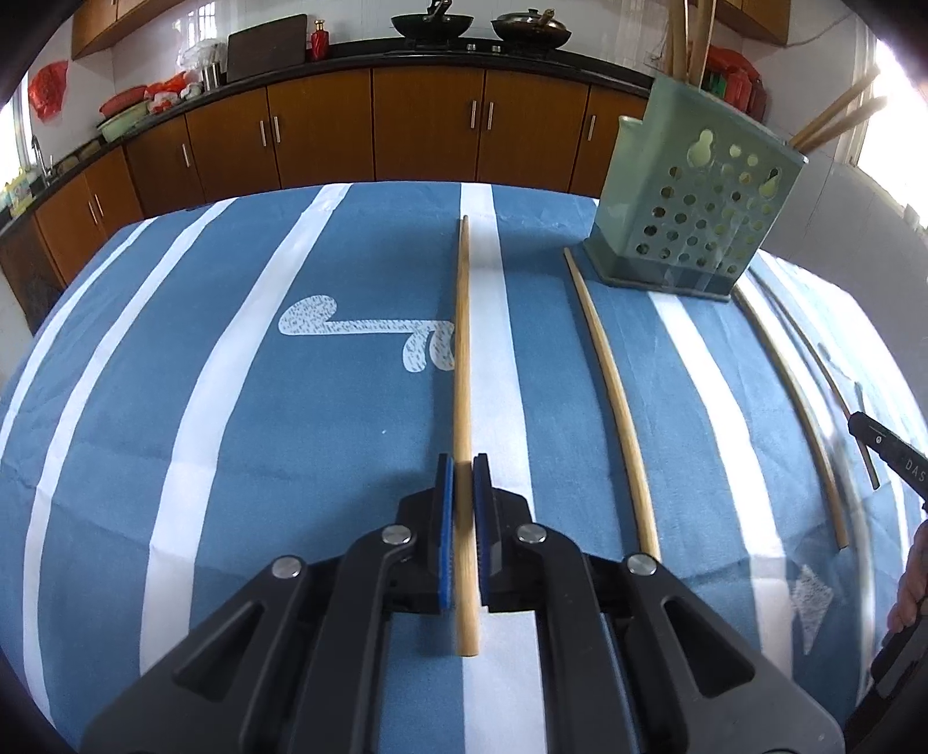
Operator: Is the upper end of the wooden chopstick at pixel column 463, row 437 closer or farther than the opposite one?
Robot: farther
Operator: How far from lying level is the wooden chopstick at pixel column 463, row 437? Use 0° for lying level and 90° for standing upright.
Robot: 2°
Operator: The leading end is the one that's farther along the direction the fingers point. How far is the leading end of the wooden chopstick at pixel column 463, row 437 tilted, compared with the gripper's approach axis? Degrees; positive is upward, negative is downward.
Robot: 35
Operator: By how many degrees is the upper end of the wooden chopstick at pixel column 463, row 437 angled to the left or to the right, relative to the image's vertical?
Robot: 0°
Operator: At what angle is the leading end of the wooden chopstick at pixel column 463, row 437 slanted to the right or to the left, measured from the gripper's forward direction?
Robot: 0°
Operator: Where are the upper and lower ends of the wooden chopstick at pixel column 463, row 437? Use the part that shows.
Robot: column 461, row 216 and column 465, row 656
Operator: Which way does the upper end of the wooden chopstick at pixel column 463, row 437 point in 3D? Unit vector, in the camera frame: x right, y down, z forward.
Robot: (-0.01, -0.77, 0.64)
